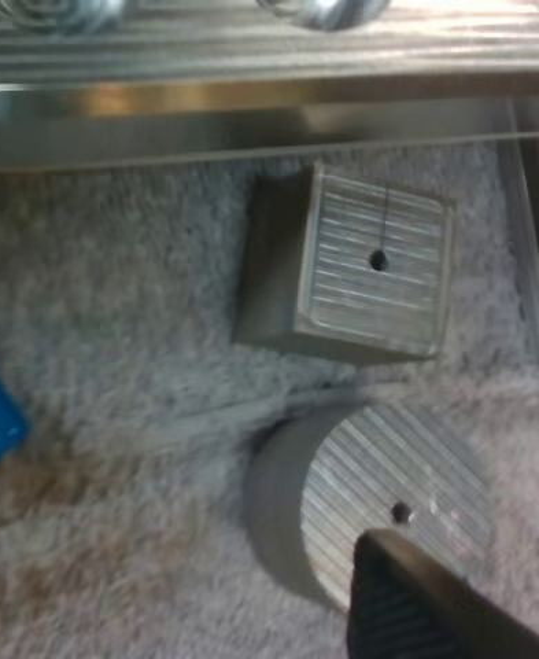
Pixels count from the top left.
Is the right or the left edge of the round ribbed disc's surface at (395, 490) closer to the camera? left
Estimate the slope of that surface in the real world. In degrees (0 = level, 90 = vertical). 0°
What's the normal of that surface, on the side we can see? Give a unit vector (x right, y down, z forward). [0.46, -0.14, -0.88]
